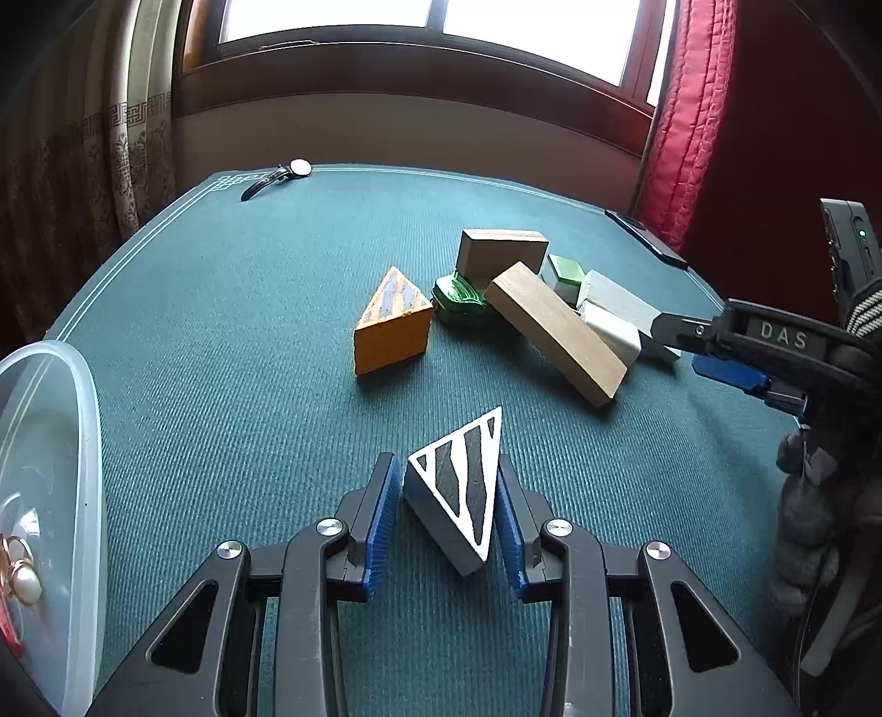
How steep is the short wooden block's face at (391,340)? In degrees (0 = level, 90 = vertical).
88 degrees
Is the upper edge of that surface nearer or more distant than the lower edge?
nearer
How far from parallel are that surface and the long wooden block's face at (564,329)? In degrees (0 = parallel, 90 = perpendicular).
72 degrees
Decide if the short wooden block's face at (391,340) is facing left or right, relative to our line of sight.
right
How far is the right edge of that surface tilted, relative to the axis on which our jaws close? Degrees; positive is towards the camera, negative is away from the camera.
-35
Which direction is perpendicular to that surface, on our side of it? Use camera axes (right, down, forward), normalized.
(0.57, 0.63, -0.53)
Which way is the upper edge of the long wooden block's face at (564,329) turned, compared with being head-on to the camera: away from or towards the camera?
away
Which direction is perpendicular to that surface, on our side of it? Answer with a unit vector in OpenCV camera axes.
(0.28, -0.46, -0.84)
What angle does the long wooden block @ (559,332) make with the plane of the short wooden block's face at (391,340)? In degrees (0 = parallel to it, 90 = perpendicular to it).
67 degrees
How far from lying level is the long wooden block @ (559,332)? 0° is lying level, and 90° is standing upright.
16 degrees
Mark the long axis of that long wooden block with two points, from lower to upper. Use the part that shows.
(615,394) and (499,274)
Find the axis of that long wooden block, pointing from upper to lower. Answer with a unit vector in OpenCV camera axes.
(0.69, 0.71, -0.15)
